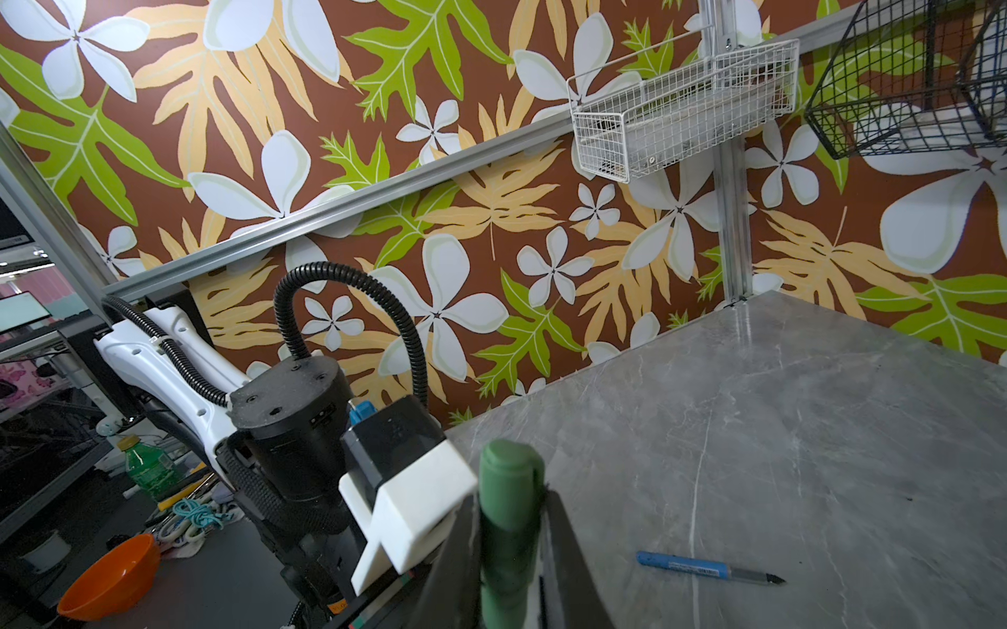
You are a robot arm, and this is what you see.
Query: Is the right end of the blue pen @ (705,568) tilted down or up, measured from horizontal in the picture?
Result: Down
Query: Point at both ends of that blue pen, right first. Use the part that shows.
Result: (785,582) and (636,557)
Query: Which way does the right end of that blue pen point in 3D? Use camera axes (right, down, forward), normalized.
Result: x=0.89, y=-0.11, z=-0.44
